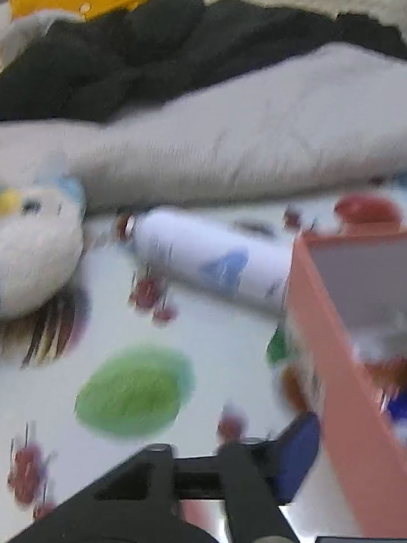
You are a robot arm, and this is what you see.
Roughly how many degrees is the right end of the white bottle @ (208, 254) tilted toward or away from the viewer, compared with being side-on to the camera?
Toward by 27 degrees
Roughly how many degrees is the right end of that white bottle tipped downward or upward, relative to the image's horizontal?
Down by 21 degrees
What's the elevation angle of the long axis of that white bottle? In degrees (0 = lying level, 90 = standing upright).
1 degree
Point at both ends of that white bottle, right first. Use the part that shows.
(289, 286) and (127, 222)
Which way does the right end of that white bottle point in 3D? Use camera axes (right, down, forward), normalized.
x=0.84, y=0.34, z=-0.43
